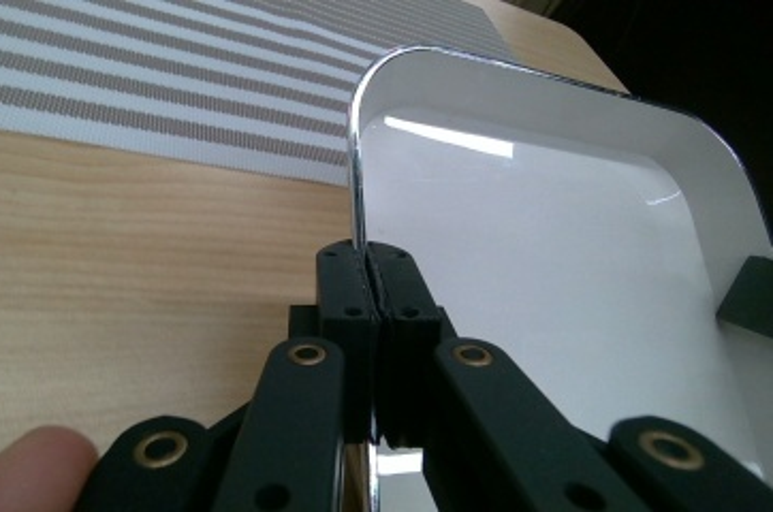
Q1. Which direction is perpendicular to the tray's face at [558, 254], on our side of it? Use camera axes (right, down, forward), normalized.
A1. x=0.34, y=-0.34, z=-0.88

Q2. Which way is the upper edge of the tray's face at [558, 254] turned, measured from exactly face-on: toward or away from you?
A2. Away

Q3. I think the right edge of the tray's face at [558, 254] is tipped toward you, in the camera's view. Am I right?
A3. No

